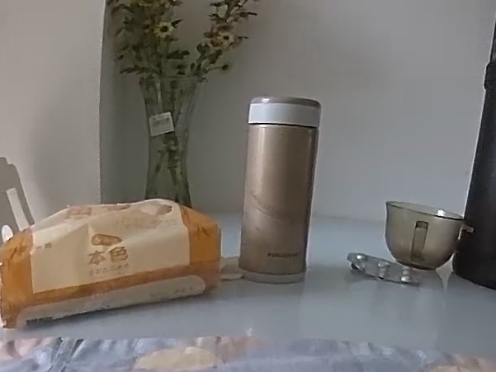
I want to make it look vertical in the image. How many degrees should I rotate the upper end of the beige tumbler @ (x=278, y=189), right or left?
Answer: turn it 5 degrees left
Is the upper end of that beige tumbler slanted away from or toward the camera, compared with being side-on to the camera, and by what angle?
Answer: 4 degrees toward
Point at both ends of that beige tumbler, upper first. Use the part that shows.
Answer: (x=288, y=97) and (x=270, y=282)
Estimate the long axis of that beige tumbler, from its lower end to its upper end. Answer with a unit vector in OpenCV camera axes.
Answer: [0.06, -1.00, -0.07]
